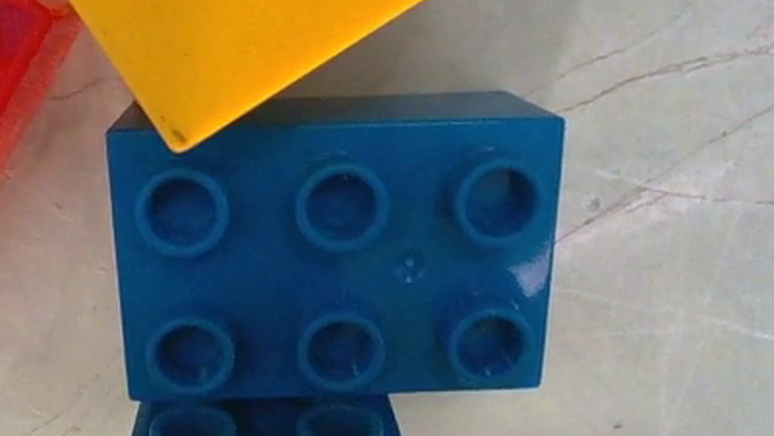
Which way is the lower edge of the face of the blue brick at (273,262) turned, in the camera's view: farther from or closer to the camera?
farther from the camera
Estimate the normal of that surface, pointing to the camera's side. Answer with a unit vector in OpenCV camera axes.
(0.17, 0.30, -0.94)
